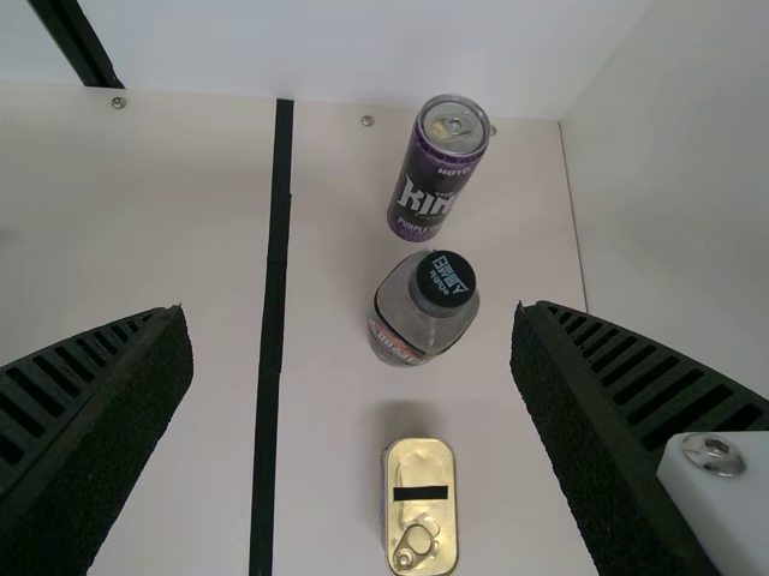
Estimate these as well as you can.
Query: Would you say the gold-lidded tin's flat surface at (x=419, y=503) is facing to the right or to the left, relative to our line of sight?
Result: to the right
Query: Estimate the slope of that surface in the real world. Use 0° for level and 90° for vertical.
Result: 2 degrees
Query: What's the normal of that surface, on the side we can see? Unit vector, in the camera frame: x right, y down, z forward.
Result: [0.11, -0.29, -0.95]
